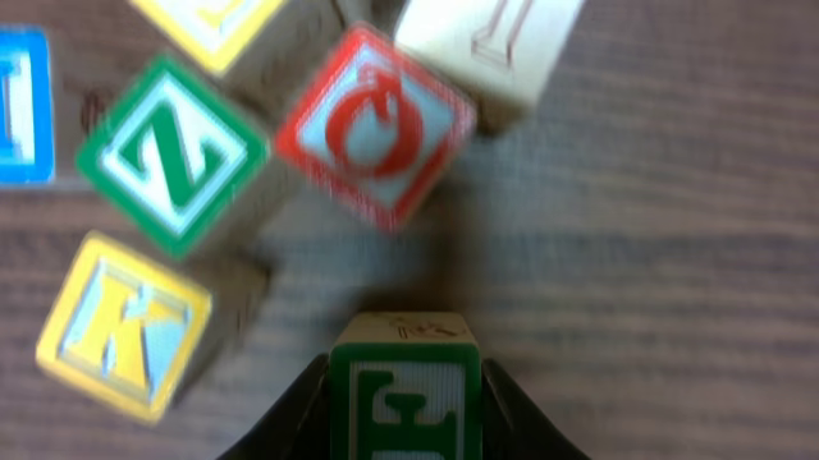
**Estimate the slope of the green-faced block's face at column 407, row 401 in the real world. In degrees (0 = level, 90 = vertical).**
4°.

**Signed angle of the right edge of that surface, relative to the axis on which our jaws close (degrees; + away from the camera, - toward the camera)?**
0

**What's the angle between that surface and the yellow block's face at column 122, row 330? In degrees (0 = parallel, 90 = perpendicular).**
5°.

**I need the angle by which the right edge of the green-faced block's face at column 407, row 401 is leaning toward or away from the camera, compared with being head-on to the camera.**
0°.

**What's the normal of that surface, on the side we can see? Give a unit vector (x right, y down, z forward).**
(0.01, -0.01, -1.00)

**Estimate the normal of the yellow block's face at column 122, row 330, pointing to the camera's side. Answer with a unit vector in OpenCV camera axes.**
(-0.04, 0.06, -1.00)

